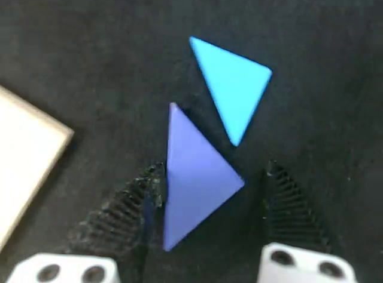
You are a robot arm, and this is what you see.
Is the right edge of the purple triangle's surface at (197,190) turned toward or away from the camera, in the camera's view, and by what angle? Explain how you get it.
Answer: Normal (right, down, forward): x=0.11, y=0.28, z=-0.95
Result: 8 degrees away from the camera
